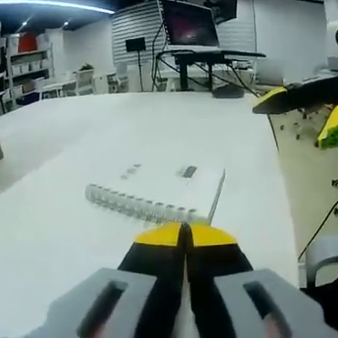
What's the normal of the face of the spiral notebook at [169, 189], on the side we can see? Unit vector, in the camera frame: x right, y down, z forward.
[-0.07, -0.86, -0.51]

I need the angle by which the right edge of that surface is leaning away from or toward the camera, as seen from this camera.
7° toward.

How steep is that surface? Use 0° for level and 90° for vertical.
1°.

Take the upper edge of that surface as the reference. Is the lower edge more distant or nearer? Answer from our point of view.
Nearer.

